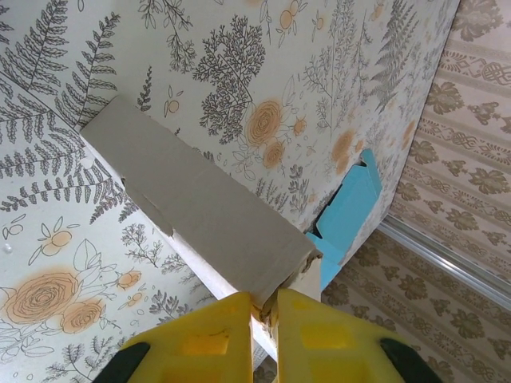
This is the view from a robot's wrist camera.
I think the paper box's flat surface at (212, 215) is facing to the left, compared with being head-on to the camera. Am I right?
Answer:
Yes
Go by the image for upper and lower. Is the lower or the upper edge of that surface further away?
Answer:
The upper edge
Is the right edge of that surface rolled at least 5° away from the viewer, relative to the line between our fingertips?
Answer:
No
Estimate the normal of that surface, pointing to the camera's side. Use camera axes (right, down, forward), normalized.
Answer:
x=-0.25, y=-0.46, z=-0.85
